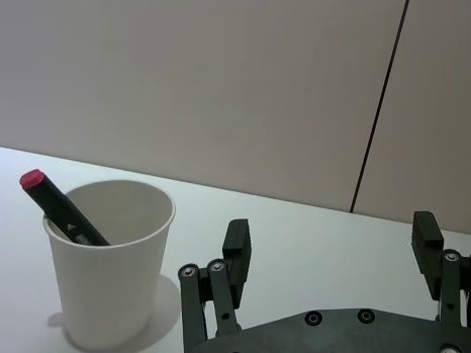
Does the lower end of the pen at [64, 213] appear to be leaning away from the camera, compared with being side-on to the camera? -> Yes
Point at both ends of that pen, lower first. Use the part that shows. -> [101, 251] and [25, 173]
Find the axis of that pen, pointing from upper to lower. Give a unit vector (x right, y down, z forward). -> (0.43, 0.71, 0.57)
